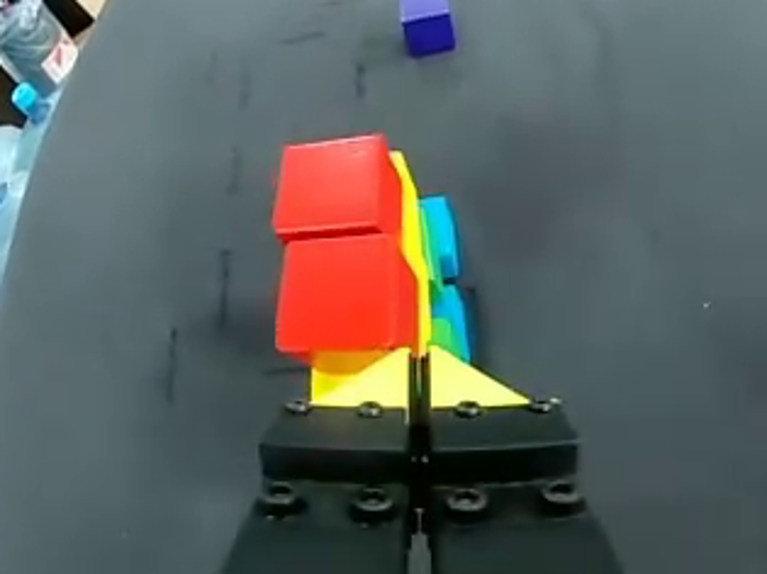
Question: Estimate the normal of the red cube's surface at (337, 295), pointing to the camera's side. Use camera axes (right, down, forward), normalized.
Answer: (-0.23, -0.36, -0.91)

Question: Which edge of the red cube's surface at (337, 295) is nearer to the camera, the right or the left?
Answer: the right edge

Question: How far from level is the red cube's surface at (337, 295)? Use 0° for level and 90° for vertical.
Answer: 1°

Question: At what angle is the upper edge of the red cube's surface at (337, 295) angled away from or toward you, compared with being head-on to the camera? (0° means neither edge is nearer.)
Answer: 21° away from me

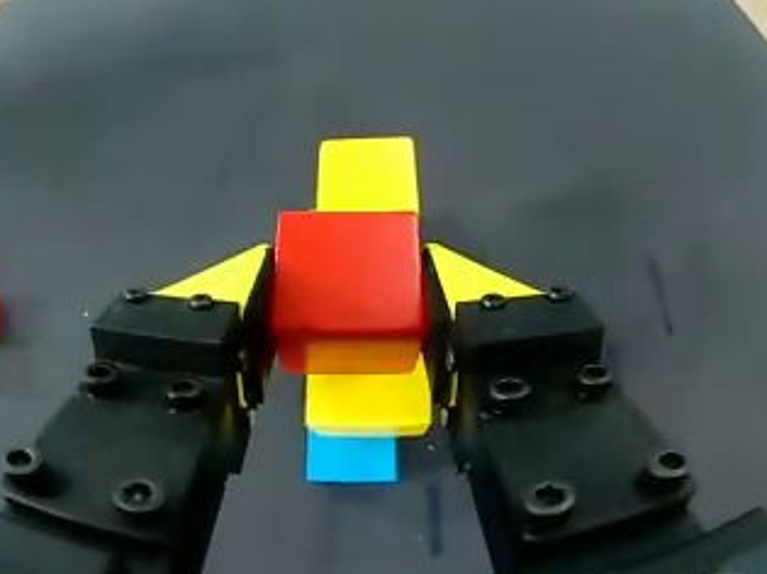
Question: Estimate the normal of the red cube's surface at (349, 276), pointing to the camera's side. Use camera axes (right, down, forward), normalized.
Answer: (0.01, -0.47, -0.88)

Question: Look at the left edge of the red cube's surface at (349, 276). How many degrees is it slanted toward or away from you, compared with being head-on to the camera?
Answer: 3° away from me

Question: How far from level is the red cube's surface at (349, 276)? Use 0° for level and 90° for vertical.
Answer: 6°

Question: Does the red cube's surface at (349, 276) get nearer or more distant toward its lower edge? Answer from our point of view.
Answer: nearer

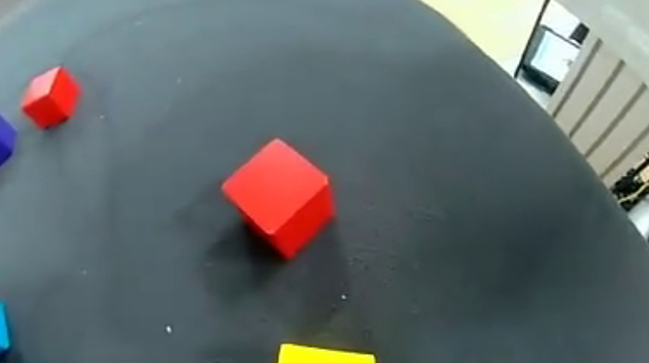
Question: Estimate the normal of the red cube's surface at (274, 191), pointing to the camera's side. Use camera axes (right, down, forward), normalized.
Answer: (-0.09, -0.48, -0.87)

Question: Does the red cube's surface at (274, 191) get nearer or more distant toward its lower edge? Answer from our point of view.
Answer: nearer

